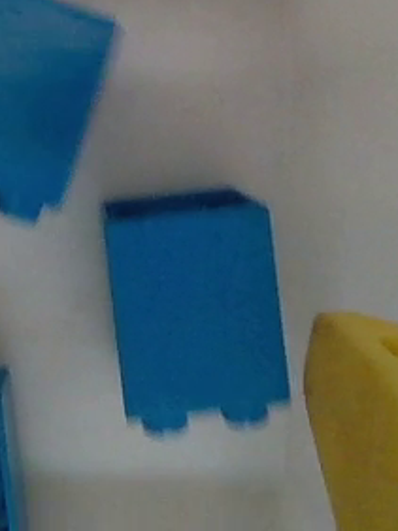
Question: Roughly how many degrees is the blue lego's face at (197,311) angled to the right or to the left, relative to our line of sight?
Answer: right by 10°

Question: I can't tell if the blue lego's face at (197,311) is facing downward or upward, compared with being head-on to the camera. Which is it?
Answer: down

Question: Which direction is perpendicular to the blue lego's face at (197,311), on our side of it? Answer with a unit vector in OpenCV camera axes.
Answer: [0.17, 0.20, -0.96]

